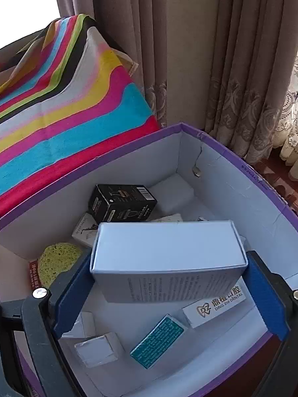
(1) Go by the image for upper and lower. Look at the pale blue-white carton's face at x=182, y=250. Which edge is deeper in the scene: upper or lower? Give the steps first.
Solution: Normal (right, down, forward): [-0.01, -0.67, -0.75]
Result: upper
